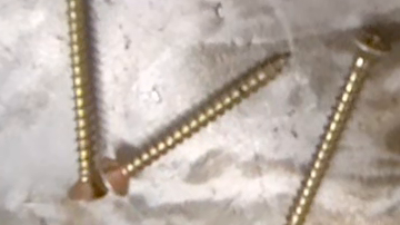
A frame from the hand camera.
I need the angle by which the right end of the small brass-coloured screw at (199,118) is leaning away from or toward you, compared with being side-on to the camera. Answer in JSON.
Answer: {"direction": "toward", "degrees": 21}
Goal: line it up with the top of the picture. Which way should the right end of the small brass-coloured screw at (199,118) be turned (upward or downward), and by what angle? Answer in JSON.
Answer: {"turn": "down", "degrees": 35}
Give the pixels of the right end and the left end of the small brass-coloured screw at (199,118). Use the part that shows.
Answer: (288,54) and (106,184)
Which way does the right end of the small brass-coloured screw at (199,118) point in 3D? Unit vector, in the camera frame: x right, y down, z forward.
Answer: [0.78, -0.52, -0.35]
